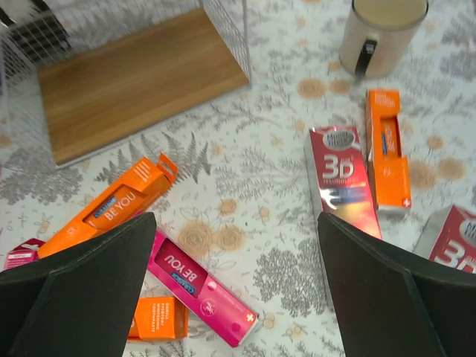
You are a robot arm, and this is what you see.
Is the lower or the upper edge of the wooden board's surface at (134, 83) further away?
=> Upper
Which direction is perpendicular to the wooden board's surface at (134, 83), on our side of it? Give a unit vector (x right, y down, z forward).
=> (-0.09, -0.41, -0.91)
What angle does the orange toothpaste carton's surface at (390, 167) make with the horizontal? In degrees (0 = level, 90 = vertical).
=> 3 degrees
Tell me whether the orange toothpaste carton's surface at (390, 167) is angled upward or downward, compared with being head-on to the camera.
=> Up
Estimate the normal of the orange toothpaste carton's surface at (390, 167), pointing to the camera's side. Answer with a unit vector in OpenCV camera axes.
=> (-0.11, -0.44, -0.89)
